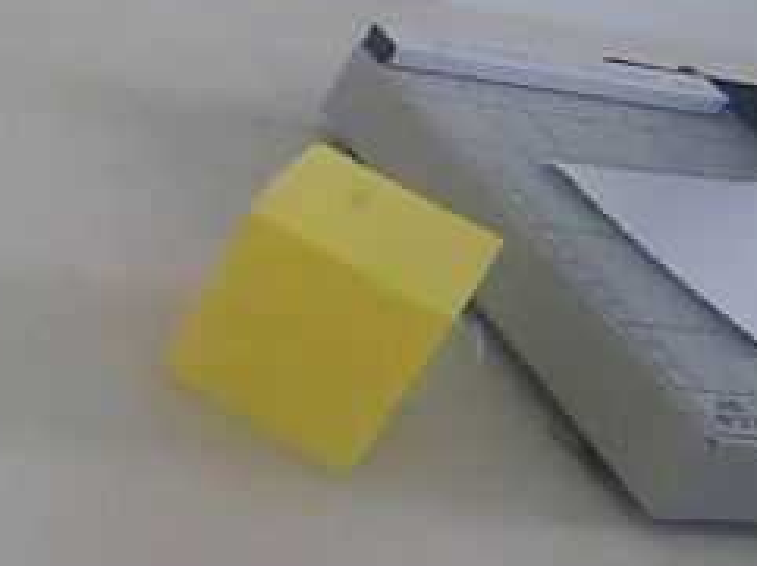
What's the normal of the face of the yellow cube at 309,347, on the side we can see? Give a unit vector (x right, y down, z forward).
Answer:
[-0.22, 0.40, -0.89]
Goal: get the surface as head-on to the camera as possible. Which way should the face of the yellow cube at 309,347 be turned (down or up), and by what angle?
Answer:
Turn it 26 degrees up
